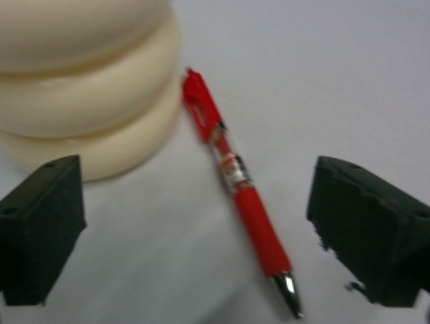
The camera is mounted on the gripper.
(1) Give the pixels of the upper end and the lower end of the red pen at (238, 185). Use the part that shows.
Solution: (183, 71) and (301, 317)
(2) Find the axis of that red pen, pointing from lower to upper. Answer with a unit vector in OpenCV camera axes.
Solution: [-0.35, -0.78, 0.52]
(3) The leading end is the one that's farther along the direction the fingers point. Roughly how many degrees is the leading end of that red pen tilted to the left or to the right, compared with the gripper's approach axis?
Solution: 19° left
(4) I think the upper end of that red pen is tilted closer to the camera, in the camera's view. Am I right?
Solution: No
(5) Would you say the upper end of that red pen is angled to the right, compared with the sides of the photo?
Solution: No
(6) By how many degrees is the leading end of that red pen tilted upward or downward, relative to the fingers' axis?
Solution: 37° up
